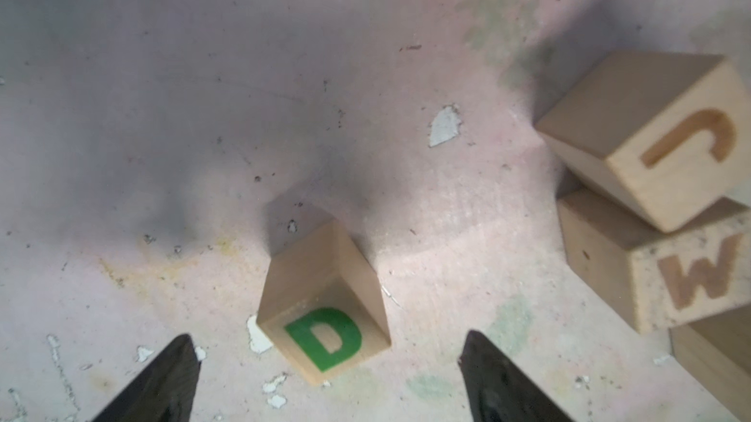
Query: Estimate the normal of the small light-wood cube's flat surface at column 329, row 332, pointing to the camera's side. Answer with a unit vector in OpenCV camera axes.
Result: x=0.12, y=0.50, z=-0.86
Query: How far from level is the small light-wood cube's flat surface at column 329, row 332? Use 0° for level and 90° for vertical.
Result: 0°
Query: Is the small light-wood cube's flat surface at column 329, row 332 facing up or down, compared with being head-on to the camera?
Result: Down
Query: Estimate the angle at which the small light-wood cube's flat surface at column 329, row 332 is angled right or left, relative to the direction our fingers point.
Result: 1° left
